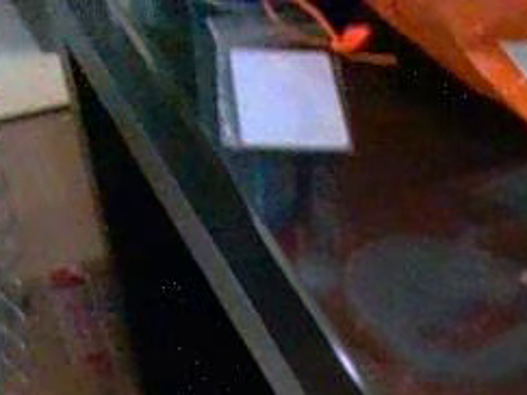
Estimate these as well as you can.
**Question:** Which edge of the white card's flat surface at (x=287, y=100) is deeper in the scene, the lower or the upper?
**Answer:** Upper.

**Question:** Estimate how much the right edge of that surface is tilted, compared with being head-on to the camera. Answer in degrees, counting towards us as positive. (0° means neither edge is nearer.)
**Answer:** -3

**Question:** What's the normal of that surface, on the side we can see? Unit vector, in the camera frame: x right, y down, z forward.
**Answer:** (0.00, -0.76, -0.65)

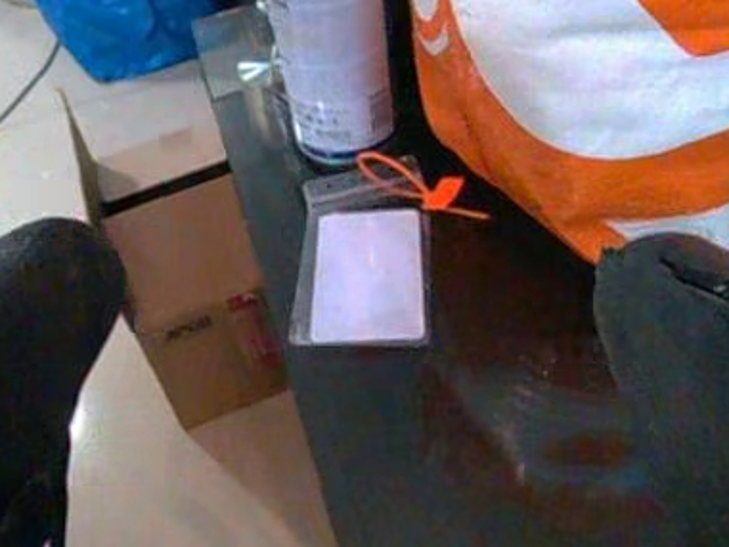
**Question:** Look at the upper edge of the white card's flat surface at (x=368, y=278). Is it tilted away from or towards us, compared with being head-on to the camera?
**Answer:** Away.

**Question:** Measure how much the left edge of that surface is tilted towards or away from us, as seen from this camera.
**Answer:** Away by 7 deg.

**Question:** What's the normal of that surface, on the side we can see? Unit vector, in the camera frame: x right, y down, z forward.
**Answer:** (-0.10, -0.63, -0.77)

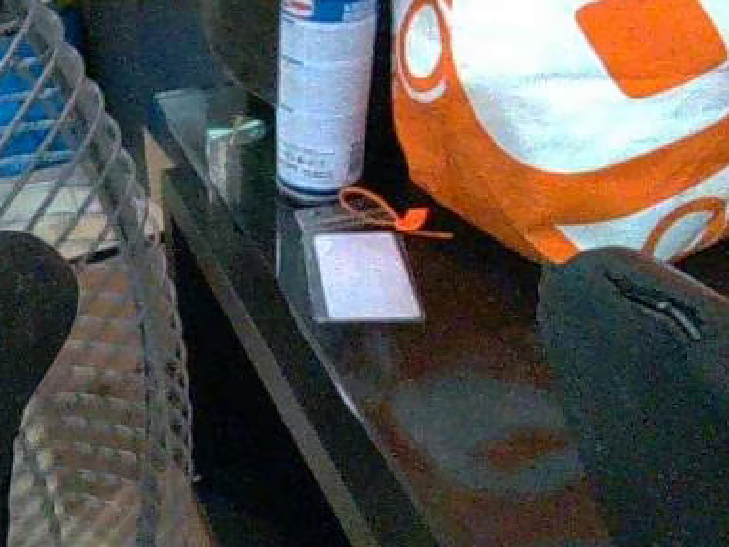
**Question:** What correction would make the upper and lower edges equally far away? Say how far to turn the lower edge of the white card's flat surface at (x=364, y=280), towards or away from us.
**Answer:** Turn it away from us by 49 deg.

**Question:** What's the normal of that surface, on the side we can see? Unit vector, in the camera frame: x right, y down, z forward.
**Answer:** (0.08, -0.75, -0.65)

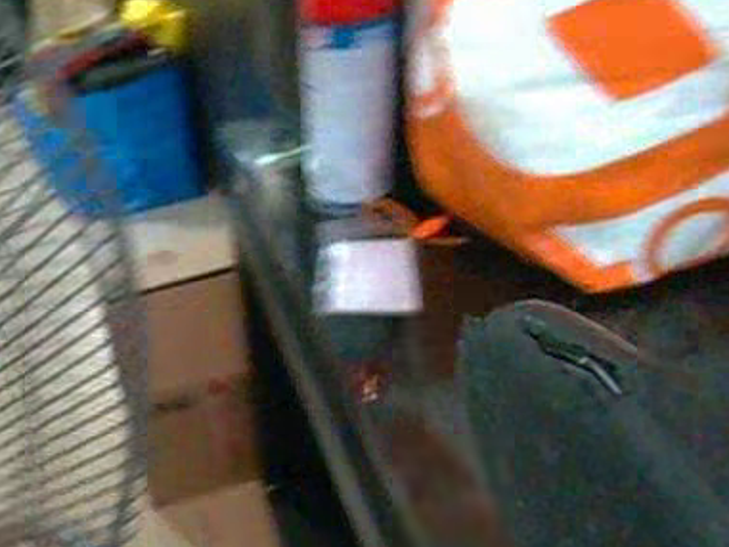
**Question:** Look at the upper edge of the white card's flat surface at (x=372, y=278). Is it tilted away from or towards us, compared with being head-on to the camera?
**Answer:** Away.

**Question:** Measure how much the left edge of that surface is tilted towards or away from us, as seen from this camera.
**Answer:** Away by 1 deg.

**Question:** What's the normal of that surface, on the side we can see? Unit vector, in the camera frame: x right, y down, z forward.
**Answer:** (-0.02, -0.82, -0.58)

